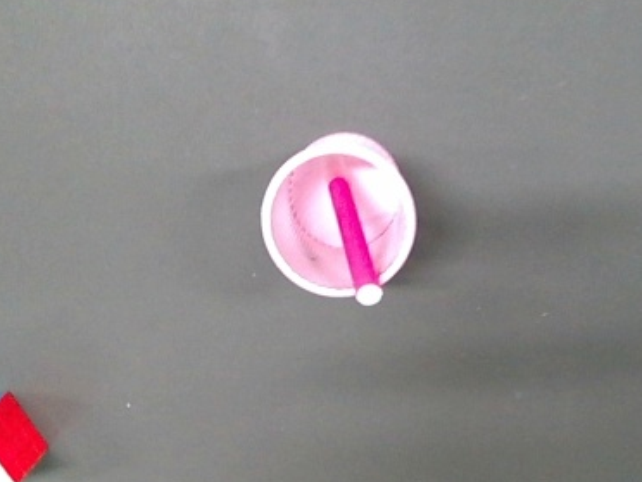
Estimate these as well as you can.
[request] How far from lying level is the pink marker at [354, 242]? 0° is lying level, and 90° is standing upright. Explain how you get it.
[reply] Ends: upper [336, 177]; lower [372, 305]
Axis, lower to upper (right, down, forward): x=-0.17, y=-0.71, z=0.68
Up: x=-0.08, y=0.24, z=-0.97
Result: 55°
